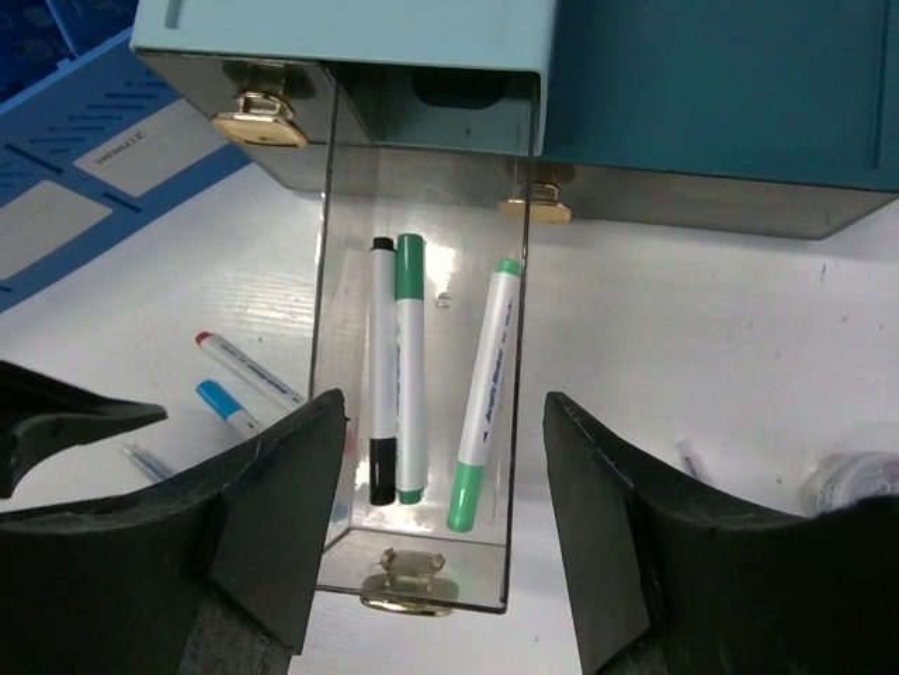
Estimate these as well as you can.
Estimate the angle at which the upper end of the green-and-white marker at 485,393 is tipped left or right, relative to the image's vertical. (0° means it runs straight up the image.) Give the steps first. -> Ends: upper 510,259; lower 458,531
Result: 11 degrees right
